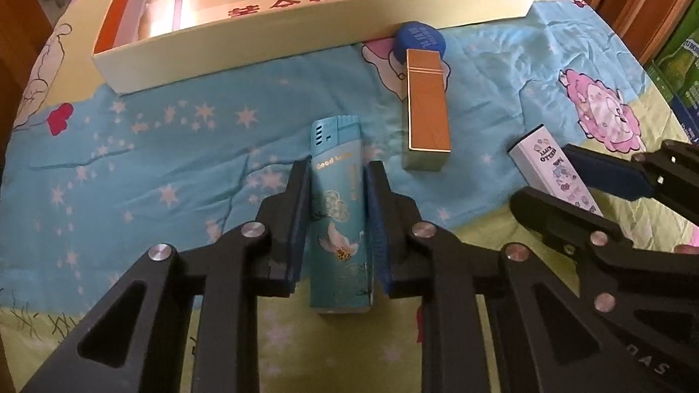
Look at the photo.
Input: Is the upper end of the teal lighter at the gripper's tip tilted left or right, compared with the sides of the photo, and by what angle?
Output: 2 deg left
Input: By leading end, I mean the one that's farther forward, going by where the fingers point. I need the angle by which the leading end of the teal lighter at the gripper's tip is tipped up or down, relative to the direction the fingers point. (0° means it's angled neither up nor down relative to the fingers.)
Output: 38 deg up
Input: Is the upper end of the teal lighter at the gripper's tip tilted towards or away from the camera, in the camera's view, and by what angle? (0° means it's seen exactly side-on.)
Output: 15 deg away from the camera
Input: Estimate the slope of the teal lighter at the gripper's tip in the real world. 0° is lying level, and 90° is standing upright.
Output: 2 deg
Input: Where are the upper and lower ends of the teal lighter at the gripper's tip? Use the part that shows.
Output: (335, 115) and (341, 313)
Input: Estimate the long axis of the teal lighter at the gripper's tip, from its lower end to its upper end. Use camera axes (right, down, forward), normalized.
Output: x=-0.04, y=-0.96, z=0.29
